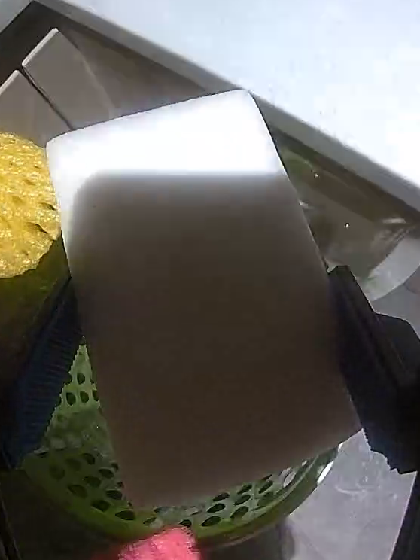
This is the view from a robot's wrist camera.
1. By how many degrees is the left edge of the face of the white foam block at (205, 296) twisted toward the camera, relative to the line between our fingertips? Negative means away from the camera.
-1
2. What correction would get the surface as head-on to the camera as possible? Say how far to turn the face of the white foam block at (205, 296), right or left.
Turn it 1° right.
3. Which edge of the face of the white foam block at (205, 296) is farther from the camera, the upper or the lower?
Upper.
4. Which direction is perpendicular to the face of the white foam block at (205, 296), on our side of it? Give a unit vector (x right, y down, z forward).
x=0.00, y=-0.24, z=-0.97
